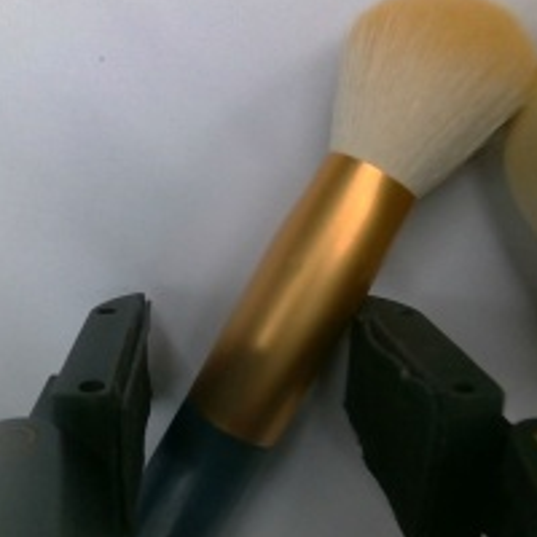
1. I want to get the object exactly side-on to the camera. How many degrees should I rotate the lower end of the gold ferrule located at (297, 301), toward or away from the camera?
Turn it toward the camera by 4 degrees
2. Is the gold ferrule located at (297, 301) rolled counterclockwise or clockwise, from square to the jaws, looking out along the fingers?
Clockwise
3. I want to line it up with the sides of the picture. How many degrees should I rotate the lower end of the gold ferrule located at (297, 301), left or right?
Turn it right by 30 degrees
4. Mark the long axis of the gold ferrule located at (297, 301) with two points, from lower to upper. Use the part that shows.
(222, 429) and (375, 168)
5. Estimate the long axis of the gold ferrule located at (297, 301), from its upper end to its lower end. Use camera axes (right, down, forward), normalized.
[-0.49, 0.87, 0.04]
